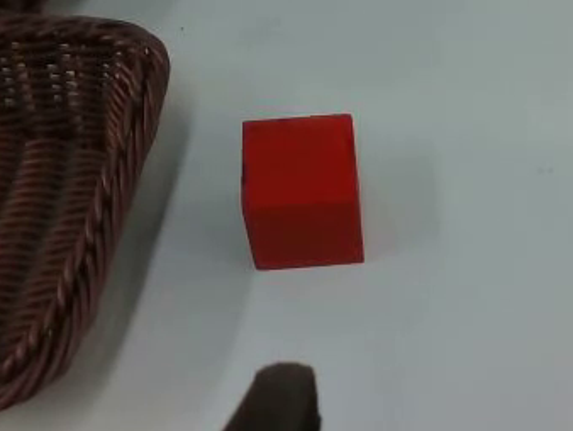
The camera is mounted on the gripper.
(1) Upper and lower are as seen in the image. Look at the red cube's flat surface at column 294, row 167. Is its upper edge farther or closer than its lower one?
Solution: farther
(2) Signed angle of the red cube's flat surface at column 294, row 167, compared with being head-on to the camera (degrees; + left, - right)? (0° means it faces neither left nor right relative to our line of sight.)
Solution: 7
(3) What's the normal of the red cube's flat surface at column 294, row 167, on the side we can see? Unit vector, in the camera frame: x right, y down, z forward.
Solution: (-0.11, -0.59, -0.80)
